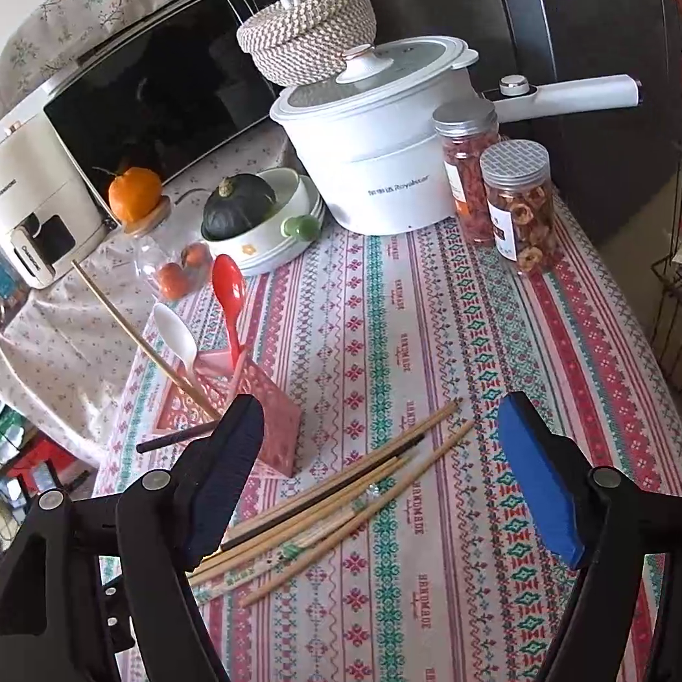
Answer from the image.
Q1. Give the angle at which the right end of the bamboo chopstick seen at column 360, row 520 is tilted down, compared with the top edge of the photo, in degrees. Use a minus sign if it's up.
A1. -38

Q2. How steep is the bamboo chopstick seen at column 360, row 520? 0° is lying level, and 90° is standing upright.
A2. 1 degree

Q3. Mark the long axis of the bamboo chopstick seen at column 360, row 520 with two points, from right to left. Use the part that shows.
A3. column 472, row 421 and column 239, row 605

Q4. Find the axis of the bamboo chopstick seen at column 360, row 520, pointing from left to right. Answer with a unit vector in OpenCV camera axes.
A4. [0.77, -0.63, 0.11]

